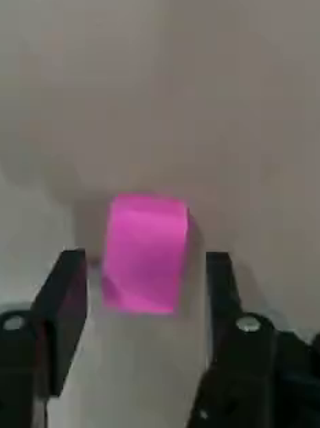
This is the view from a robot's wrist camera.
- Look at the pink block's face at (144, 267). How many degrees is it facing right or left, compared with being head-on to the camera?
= 3° left
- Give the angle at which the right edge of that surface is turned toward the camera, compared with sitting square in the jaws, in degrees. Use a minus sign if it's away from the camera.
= -1
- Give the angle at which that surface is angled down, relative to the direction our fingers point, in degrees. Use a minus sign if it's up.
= 4
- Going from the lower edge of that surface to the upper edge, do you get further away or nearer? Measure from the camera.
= nearer
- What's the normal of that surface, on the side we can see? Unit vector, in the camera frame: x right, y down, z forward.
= [-0.02, 0.39, -0.92]
